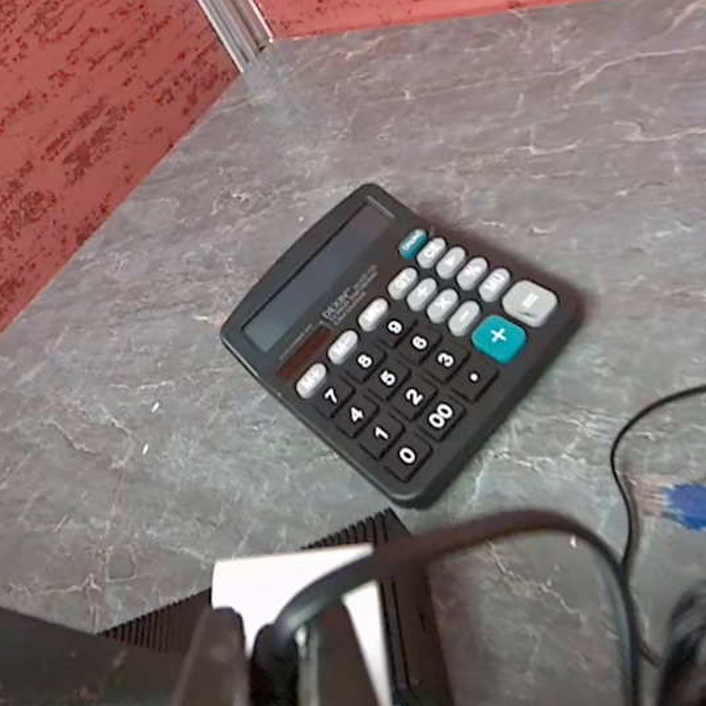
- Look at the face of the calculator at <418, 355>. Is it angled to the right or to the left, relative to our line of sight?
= Left.
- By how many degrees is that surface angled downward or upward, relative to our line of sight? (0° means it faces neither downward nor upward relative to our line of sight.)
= 40 degrees up.
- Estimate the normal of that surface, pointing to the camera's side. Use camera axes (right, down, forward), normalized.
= (-0.37, -0.61, -0.70)
